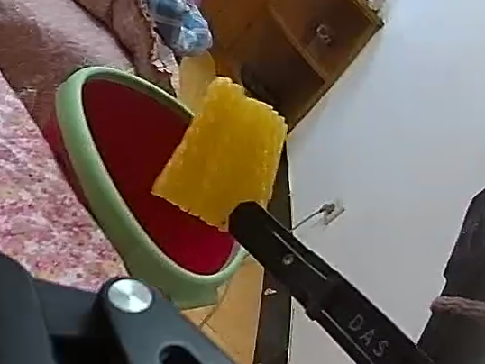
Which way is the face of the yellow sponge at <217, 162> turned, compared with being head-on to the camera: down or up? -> down
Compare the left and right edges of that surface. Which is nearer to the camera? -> the left edge
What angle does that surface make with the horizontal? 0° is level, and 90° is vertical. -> 64 degrees
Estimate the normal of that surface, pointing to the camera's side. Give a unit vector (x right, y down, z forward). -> [0.65, 0.43, -0.62]
